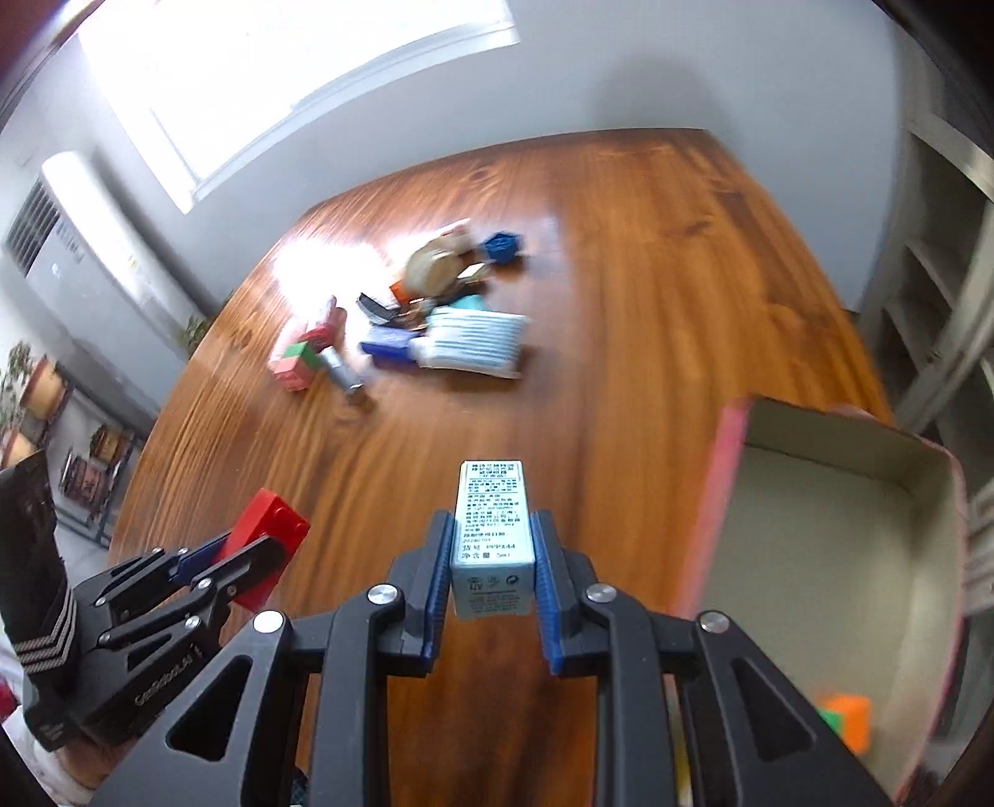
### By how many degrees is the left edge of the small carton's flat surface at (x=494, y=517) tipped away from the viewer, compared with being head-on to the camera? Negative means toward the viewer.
2

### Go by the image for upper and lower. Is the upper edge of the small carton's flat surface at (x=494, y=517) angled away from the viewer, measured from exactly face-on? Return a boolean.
true

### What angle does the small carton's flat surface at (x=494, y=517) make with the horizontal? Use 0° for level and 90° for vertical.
36 degrees

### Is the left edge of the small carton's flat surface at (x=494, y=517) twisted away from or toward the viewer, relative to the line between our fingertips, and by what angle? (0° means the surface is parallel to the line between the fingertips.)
away from the viewer by 2 degrees

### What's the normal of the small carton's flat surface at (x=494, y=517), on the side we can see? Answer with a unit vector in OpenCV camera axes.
(-0.02, -0.93, -0.36)

